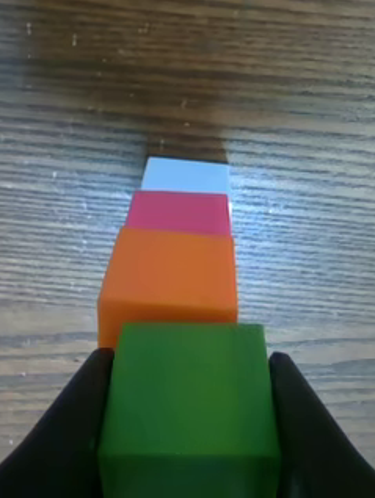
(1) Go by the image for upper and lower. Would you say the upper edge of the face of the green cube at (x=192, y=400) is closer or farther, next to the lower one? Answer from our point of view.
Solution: Farther
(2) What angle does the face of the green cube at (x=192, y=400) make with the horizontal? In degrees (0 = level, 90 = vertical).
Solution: 75°
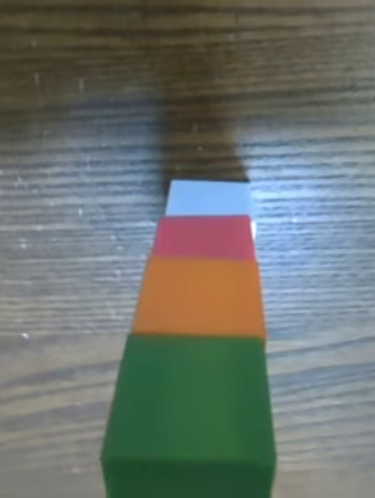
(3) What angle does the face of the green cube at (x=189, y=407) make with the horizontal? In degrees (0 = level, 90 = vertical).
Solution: 88°
